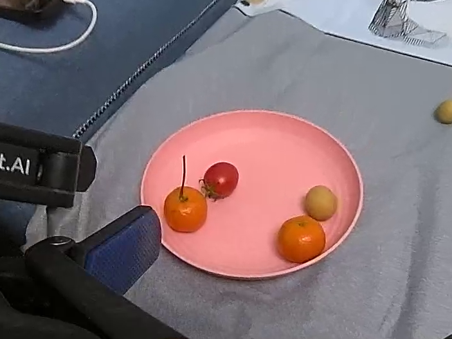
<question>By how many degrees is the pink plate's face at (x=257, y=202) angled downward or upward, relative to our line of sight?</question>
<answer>38° upward</answer>
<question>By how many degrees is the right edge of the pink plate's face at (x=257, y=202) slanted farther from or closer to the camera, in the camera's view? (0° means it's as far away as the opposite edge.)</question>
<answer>2° closer to the camera</answer>
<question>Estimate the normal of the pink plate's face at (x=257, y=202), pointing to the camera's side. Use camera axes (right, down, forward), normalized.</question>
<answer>(-0.06, -0.66, -0.75)</answer>
